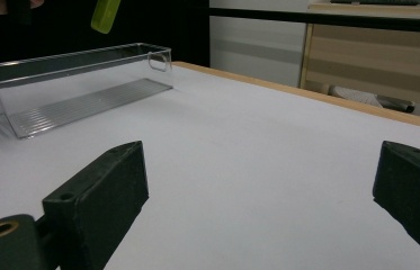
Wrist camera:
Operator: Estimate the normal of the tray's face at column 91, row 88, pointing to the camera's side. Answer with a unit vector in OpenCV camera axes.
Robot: x=0.74, y=0.35, z=-0.58
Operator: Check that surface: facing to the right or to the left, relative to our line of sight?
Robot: Right
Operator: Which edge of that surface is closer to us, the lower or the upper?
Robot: Upper
